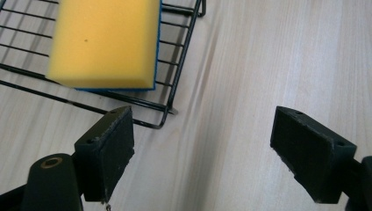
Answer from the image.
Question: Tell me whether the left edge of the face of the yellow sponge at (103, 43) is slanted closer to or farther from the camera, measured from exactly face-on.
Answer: farther from the camera

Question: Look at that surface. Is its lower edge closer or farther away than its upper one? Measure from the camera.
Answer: closer

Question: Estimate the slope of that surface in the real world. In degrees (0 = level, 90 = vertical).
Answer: 2°

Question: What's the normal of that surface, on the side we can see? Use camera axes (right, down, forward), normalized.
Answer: x=-0.07, y=-0.17, z=-0.98

